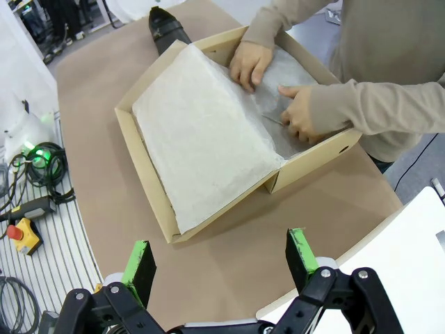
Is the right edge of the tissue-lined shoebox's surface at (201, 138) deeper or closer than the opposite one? closer
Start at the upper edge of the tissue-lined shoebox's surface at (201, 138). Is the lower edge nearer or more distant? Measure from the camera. nearer
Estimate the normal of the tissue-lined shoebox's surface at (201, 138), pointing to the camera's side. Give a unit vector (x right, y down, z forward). x=-0.55, y=-0.09, z=-0.83
